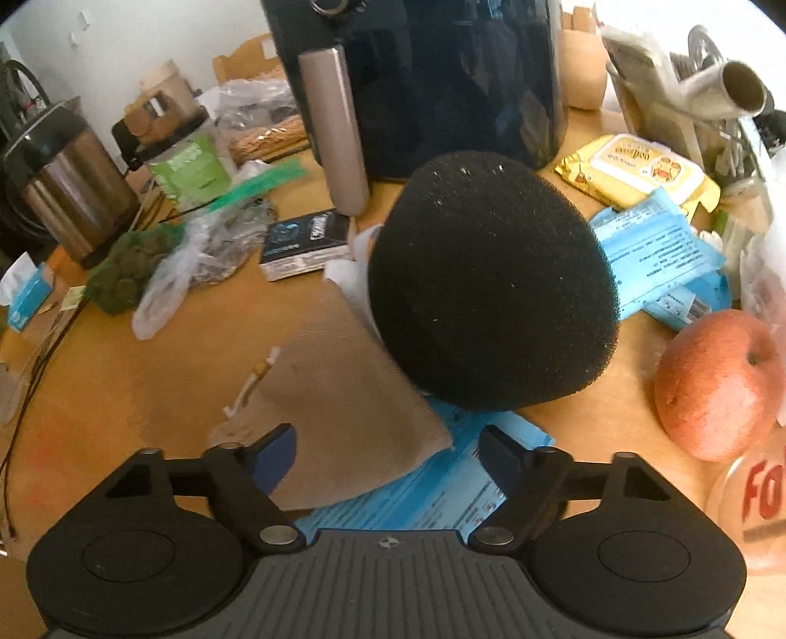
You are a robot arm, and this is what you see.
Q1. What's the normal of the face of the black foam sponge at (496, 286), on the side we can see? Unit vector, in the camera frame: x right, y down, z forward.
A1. [0.24, -0.32, -0.92]

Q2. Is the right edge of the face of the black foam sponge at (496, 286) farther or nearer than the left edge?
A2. farther

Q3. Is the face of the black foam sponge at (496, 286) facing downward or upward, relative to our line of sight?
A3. up

